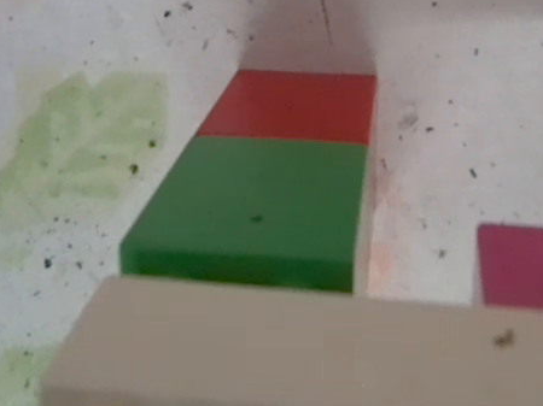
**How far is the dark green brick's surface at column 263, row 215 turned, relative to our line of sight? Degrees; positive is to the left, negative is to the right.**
3

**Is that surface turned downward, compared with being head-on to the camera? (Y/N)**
N

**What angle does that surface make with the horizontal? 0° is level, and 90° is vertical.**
86 deg

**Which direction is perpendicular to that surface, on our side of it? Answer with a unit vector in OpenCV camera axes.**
x=-0.03, y=-0.86, z=-0.51

